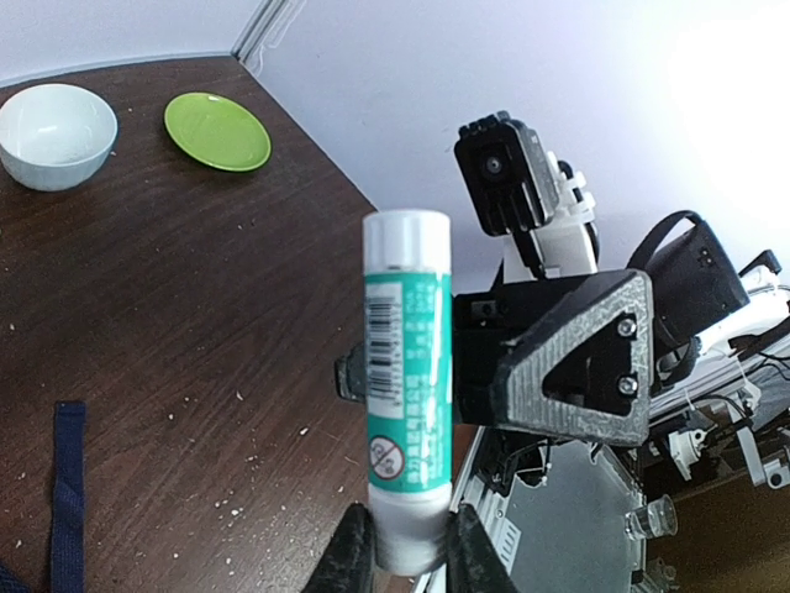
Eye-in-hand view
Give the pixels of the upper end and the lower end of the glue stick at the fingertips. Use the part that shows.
(x=402, y=210) and (x=416, y=575)
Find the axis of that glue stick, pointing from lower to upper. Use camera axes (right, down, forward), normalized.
[-0.04, -1.00, 0.03]
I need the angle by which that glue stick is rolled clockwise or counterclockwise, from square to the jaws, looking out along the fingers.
CCW by 3°
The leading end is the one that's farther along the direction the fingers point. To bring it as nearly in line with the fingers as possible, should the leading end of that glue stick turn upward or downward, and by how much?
Turn it down by 66°
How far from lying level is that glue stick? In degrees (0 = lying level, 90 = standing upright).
27°
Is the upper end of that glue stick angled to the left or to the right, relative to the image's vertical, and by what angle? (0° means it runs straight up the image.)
Left by 2°
